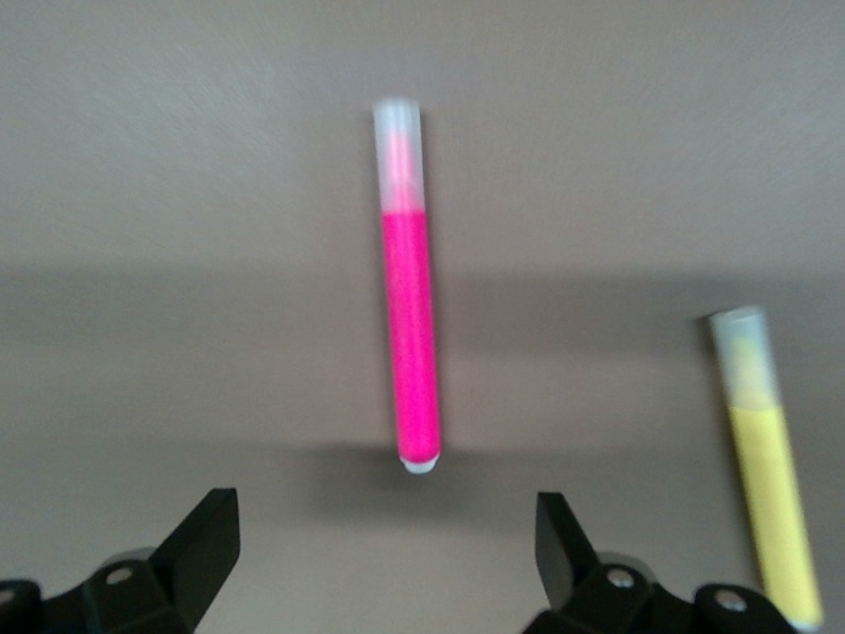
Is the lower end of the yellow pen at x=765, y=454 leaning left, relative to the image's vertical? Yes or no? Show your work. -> Ends: lower x=800, y=629; upper x=737, y=308
Result: no
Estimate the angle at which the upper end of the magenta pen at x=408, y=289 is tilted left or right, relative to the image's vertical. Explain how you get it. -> Ends: upper x=393, y=99; lower x=423, y=473
Result: 4 degrees left
